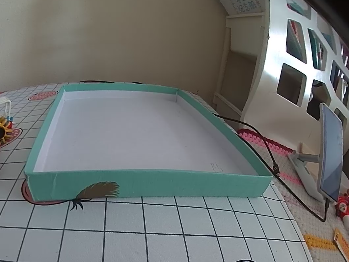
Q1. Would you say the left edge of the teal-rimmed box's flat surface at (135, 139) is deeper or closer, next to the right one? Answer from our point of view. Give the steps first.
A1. Normal (right, down, forward): (0.22, -0.89, -0.40)
Result: closer

